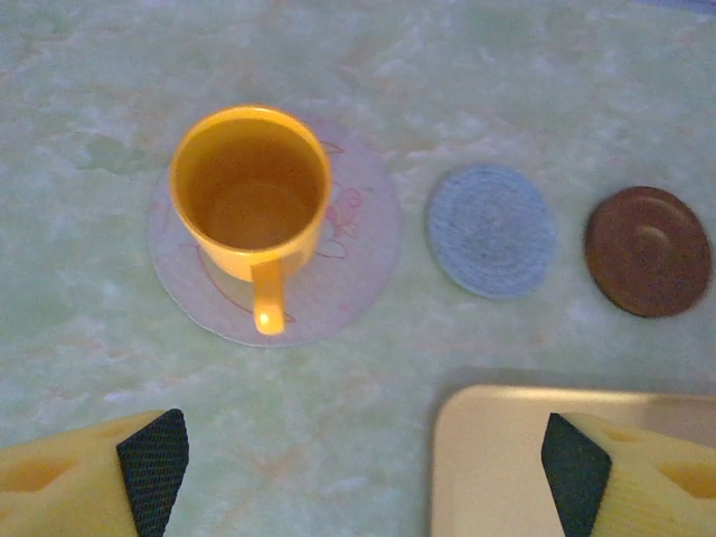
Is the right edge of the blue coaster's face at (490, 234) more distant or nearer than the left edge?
more distant
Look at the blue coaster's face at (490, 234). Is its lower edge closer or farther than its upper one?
closer
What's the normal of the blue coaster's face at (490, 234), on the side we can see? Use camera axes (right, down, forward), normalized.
[0.15, -0.20, -0.97]
